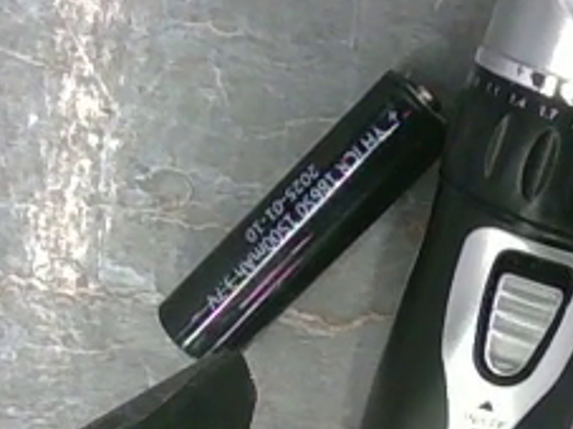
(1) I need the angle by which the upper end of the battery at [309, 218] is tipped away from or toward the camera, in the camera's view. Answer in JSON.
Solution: {"direction": "toward", "degrees": 14}
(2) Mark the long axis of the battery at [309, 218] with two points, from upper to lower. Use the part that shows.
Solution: [429, 91] and [183, 350]
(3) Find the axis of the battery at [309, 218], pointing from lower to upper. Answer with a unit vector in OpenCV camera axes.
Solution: [0.66, -0.71, -0.24]
